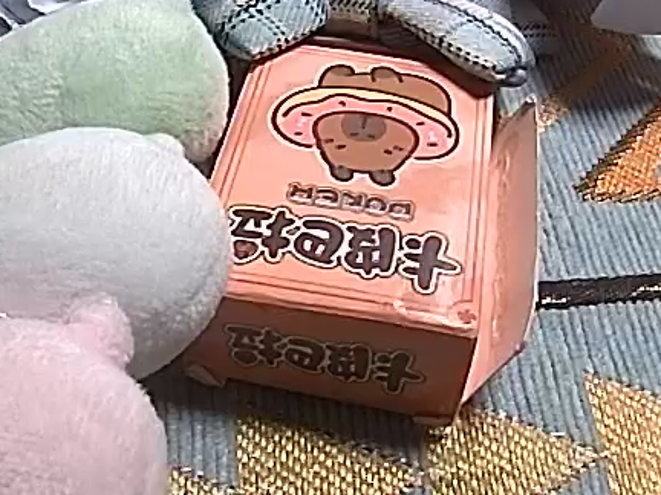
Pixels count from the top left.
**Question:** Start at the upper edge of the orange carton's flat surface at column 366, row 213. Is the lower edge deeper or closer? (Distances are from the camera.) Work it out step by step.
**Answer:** Normal (right, down, forward): (0.08, -0.65, -0.76)
Result: Closer.

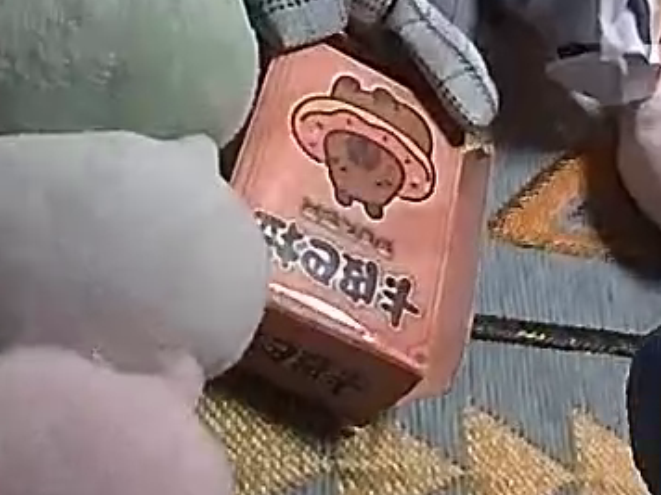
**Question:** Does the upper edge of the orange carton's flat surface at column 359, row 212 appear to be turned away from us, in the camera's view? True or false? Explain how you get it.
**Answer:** Normal (right, down, forward): (0.50, -0.43, -0.76)
Result: True.

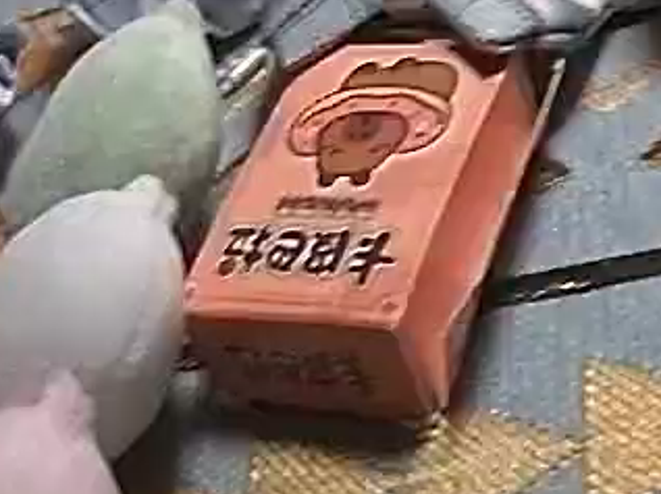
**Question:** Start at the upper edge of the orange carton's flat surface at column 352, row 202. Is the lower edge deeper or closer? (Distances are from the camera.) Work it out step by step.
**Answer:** Normal (right, down, forward): (-0.35, -0.67, -0.66)
Result: Closer.

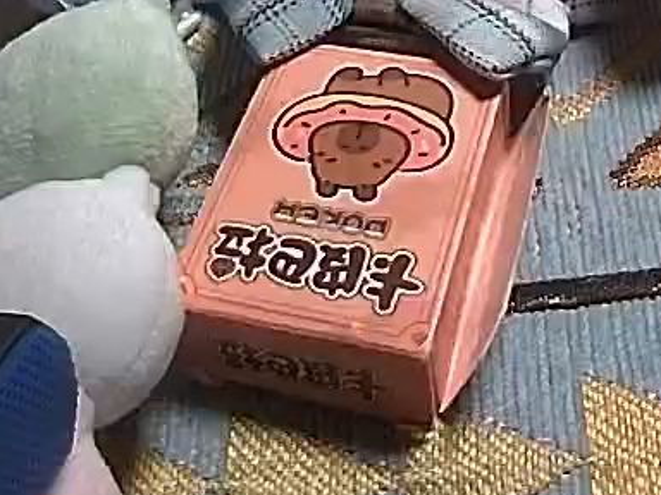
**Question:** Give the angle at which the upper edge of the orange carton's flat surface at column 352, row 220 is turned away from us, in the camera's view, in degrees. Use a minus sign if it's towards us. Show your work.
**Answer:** Normal (right, down, forward): (-0.13, -0.57, -0.81)
Result: 36

